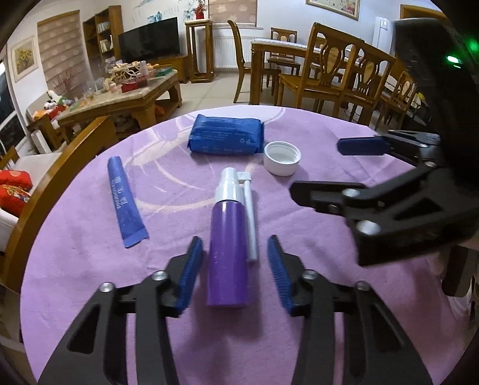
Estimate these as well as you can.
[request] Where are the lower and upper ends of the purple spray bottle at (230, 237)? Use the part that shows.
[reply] (229, 307) and (232, 167)
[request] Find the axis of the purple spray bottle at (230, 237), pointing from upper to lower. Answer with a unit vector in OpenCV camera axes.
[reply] x=0.01, y=0.74, z=-0.67
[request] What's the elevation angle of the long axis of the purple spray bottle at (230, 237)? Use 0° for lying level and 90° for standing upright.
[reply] 1°
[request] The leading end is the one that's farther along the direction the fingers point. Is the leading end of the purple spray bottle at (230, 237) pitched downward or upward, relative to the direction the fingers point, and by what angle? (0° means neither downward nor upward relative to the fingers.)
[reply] 34° upward
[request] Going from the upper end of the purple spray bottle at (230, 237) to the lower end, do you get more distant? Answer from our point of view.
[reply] No
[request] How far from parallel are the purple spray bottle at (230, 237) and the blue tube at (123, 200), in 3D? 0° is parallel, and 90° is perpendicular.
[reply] 36°
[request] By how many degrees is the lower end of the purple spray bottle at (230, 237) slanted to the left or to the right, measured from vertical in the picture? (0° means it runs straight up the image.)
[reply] 1° to the left
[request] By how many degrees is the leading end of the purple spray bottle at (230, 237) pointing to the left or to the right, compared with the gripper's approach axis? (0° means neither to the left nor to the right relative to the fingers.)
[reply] 0°
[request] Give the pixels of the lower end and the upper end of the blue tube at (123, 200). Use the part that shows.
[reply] (138, 244) and (112, 156)
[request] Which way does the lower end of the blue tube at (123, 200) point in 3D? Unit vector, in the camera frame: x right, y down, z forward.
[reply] x=0.55, y=0.75, z=-0.37
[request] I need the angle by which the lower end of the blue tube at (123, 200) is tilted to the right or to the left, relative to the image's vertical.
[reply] 16° to the right
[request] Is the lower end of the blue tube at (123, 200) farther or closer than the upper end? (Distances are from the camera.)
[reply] Closer
